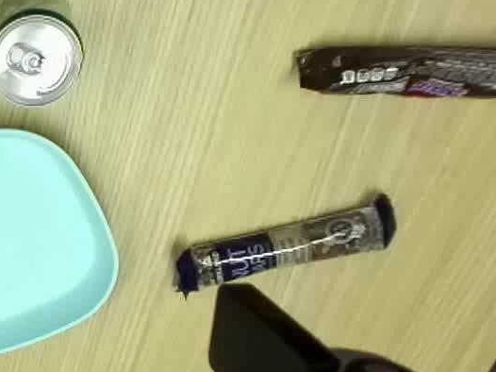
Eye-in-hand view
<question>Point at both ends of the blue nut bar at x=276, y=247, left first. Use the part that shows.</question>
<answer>x=171, y=271 and x=397, y=220</answer>
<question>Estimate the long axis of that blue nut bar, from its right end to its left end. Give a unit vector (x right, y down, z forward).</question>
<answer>(-0.94, 0.25, -0.23)</answer>
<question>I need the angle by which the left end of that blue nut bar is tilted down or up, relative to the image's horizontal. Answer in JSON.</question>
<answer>{"direction": "down", "degrees": 13}</answer>
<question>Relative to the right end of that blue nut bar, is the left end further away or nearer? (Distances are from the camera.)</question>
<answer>nearer</answer>
